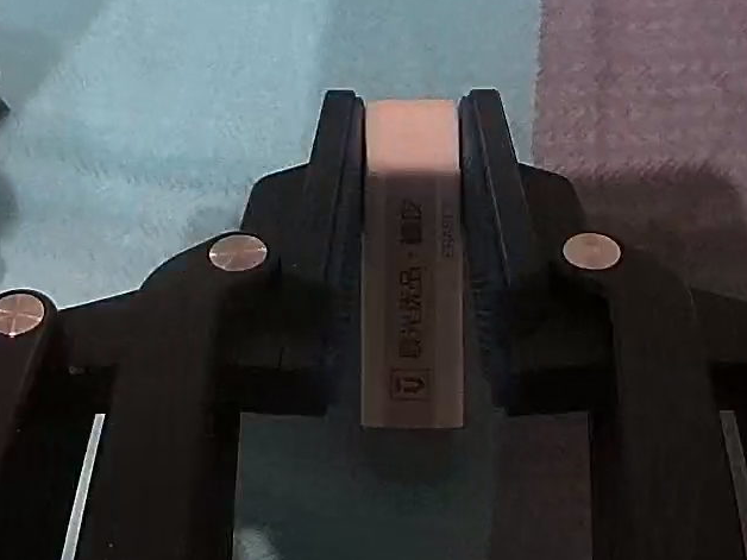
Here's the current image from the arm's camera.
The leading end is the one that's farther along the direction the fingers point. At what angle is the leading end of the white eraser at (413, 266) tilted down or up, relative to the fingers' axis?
53 degrees up

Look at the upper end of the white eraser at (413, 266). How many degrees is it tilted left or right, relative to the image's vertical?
1 degree right

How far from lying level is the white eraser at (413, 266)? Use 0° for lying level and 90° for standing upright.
9 degrees

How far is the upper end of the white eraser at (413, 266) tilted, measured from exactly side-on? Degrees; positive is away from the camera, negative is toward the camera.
-5

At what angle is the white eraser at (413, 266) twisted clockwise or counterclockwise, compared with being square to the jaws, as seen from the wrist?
1 degree clockwise

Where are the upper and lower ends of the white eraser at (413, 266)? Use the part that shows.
(415, 100) and (410, 430)

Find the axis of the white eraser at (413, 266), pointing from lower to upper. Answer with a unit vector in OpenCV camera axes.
x=0.02, y=-0.99, z=-0.11

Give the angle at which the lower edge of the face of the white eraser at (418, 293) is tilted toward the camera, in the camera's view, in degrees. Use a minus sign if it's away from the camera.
-7

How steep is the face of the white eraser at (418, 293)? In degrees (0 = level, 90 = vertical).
10 degrees

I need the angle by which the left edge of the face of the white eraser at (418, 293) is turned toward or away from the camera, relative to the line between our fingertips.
2 degrees toward the camera

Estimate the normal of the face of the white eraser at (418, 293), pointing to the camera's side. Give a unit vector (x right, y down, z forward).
x=-0.01, y=0.11, z=-0.99

